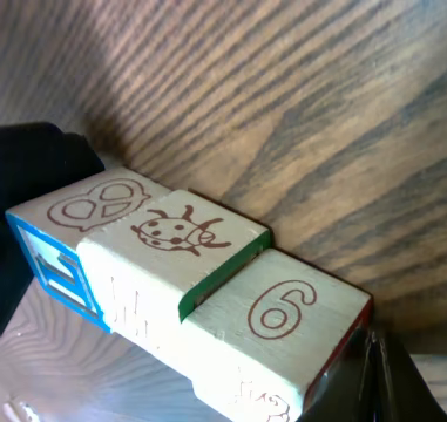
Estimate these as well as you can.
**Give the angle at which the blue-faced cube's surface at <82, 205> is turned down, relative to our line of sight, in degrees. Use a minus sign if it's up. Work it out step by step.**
Normal (right, down, forward): (-0.11, -0.77, -0.63)
Result: -54

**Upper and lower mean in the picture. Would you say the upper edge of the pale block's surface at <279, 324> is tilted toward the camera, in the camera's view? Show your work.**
Normal (right, down, forward): (-0.12, -0.76, -0.63)
Result: No.

